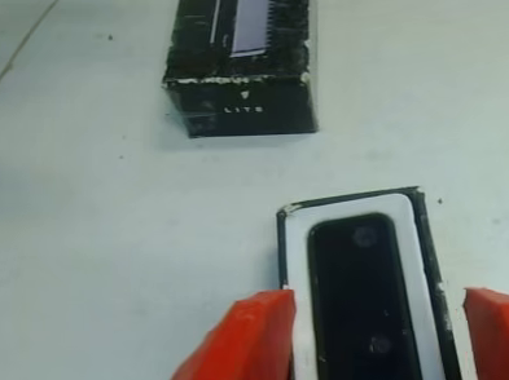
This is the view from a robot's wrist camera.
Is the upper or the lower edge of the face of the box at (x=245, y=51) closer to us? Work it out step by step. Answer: Normal (right, down, forward): (-0.23, -0.59, -0.78)
Result: the lower edge
